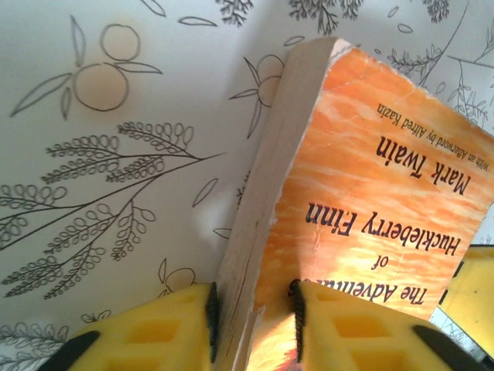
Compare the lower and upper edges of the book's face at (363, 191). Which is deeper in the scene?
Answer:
lower
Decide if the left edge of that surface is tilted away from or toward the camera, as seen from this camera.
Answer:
toward
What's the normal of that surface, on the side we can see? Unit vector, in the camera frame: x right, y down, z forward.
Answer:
x=0.40, y=0.32, z=-0.86
